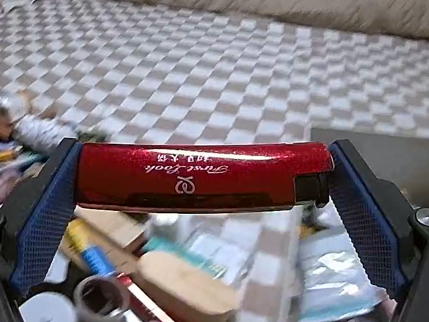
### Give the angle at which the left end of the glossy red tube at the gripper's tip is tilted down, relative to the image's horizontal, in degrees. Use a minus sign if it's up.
1

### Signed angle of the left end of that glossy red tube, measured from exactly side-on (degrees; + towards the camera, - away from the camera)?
3

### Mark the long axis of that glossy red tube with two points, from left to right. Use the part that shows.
(74, 177) and (334, 171)

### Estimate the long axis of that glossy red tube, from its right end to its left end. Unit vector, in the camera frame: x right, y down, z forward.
[-1.00, 0.03, -0.07]

